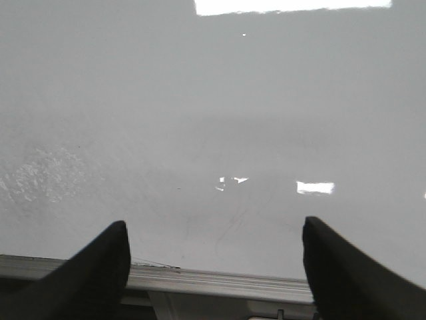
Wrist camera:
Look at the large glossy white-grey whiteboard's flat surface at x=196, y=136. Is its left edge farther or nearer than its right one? farther
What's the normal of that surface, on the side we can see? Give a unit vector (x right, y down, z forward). x=-0.17, y=0.03, z=-0.99
